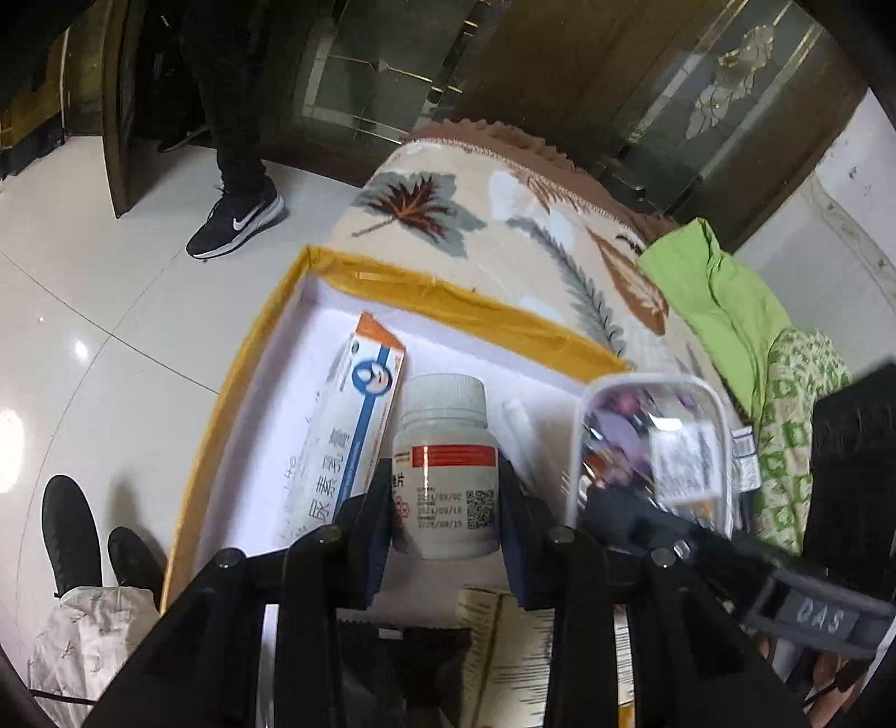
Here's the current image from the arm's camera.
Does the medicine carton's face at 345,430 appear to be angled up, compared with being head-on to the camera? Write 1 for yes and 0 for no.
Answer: 1
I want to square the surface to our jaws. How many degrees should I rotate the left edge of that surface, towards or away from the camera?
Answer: turn it away from the camera by 22 deg
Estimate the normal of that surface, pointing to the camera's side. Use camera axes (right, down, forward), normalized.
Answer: x=0.39, y=-0.45, z=-0.80
